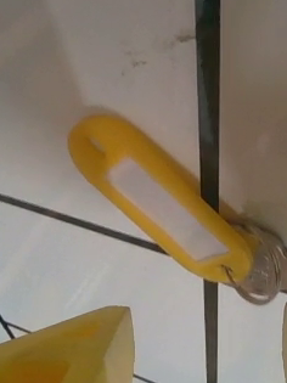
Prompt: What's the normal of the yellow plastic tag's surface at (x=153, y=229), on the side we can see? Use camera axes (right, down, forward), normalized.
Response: x=-0.42, y=0.63, z=-0.65

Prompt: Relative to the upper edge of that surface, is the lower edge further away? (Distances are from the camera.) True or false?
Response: true

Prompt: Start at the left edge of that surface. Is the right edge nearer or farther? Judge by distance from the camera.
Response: nearer

